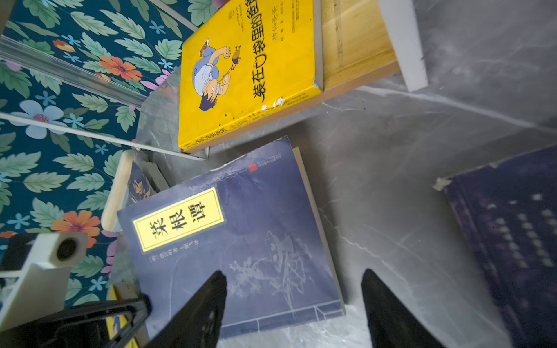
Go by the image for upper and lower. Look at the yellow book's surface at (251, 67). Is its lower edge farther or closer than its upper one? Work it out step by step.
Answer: Normal (right, down, forward): (-0.65, -0.14, -0.75)
Result: Closer.
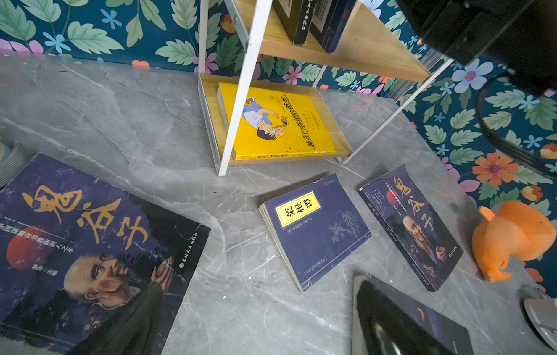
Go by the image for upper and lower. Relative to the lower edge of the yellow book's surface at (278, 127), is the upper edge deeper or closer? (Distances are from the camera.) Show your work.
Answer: Normal (right, down, forward): (0.42, -0.47, -0.78)
Result: Deeper.
